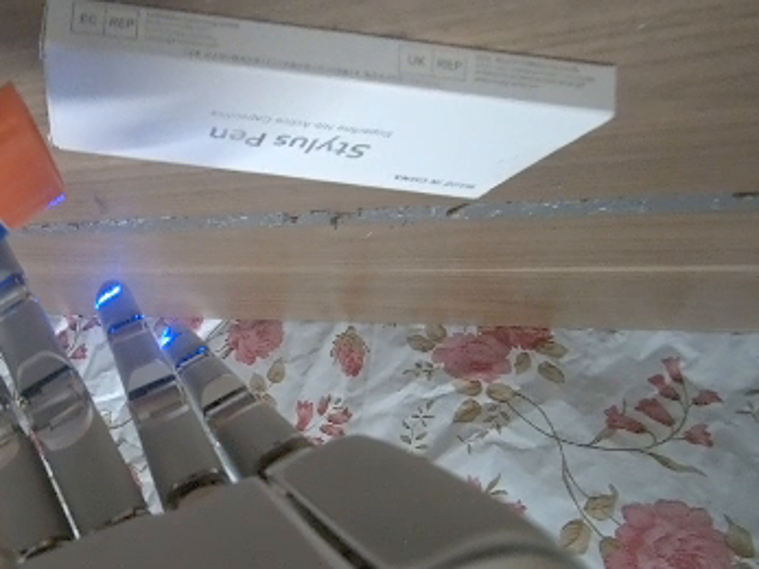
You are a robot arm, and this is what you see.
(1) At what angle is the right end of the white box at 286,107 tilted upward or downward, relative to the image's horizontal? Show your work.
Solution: Ends: right 600,138; left 42,82
Result: 6 deg down
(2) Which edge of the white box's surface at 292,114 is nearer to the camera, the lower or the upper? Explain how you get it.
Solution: Normal (right, down, forward): x=0.01, y=0.95, z=-0.32
Result: upper
